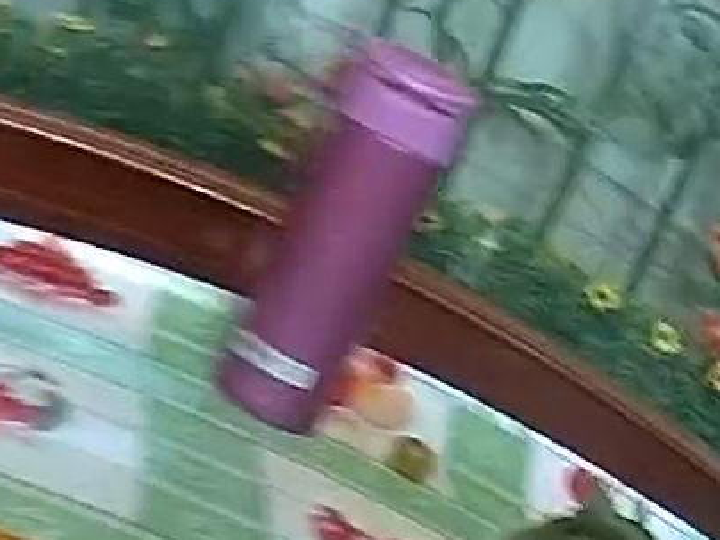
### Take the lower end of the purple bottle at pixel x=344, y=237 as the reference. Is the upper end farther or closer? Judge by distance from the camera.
Closer.

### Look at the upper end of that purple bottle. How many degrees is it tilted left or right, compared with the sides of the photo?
25° right.

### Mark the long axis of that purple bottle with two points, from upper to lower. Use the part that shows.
x=426, y=59 and x=257, y=417

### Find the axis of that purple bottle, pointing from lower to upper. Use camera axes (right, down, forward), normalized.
x=0.46, y=-0.87, z=-0.17

